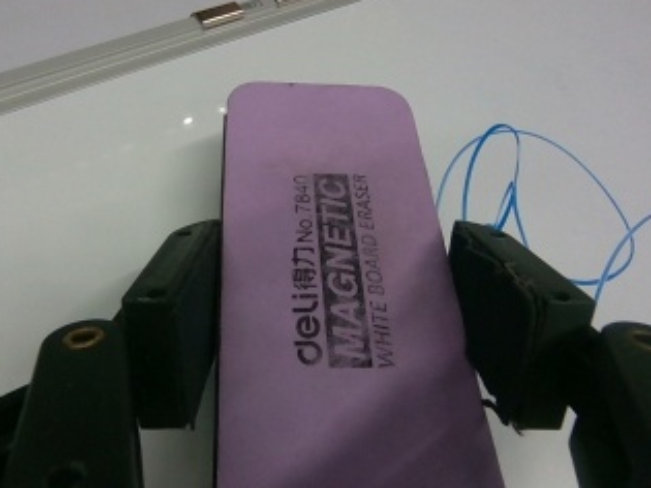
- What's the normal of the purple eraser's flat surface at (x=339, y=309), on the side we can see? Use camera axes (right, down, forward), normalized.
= (0.14, -0.47, -0.87)
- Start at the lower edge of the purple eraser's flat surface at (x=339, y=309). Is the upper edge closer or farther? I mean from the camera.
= farther
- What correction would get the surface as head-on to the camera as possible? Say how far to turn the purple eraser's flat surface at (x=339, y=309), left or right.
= turn it left by 11°
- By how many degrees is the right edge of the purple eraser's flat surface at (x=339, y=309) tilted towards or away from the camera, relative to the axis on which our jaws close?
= away by 5°
